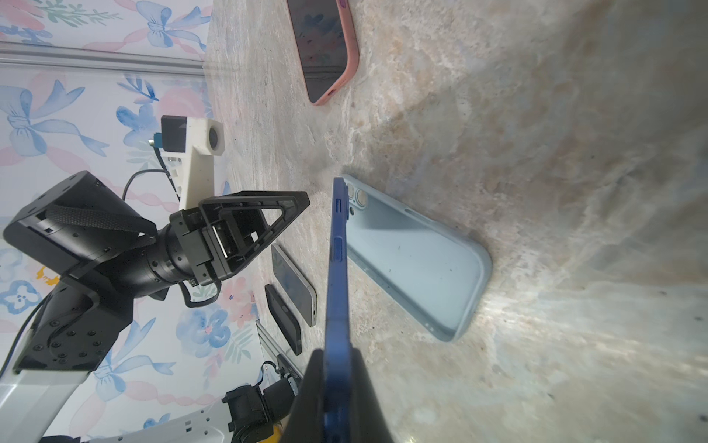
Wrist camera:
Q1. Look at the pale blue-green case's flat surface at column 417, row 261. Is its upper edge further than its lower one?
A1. no

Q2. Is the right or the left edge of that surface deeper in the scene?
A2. left

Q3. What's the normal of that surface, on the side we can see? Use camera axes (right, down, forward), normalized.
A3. x=-0.78, y=0.22, z=-0.58

